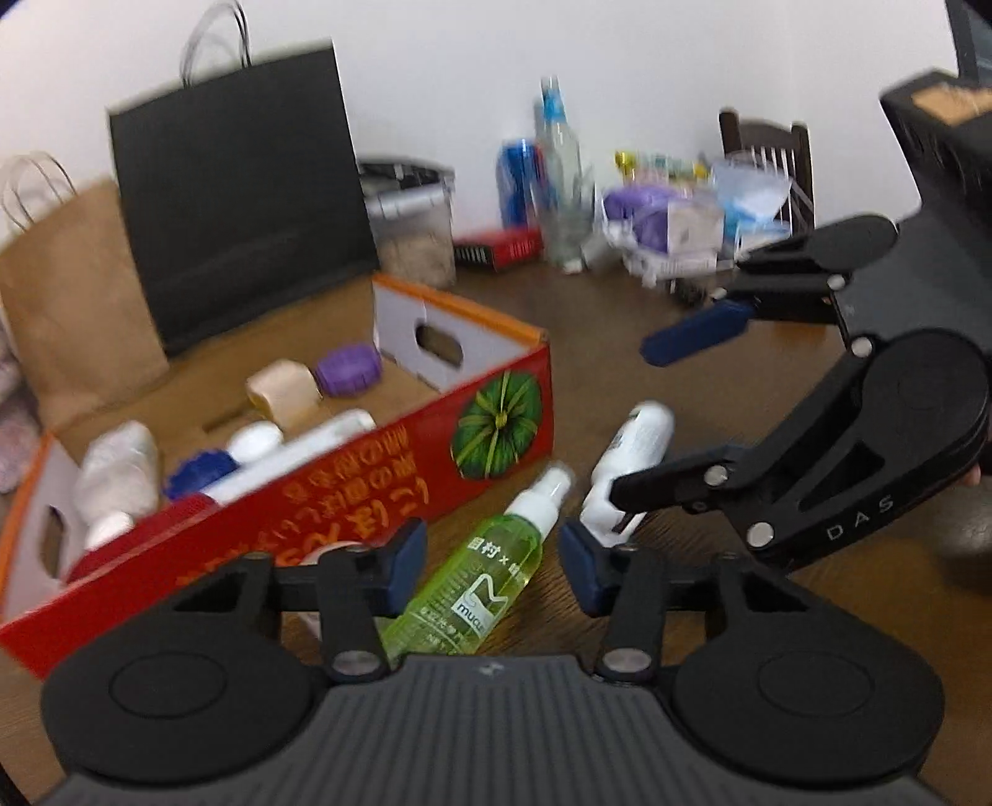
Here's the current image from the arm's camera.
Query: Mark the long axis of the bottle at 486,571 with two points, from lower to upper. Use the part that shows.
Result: 399,669 and 569,469
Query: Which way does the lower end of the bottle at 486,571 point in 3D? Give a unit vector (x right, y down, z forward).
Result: [-0.56, 0.48, -0.67]
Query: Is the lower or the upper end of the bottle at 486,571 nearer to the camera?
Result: Lower
